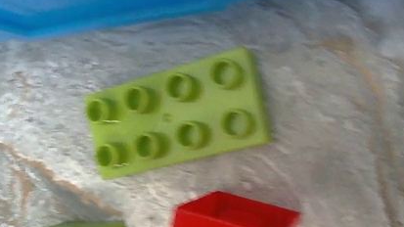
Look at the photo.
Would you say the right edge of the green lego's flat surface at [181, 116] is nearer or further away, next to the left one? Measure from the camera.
Nearer.
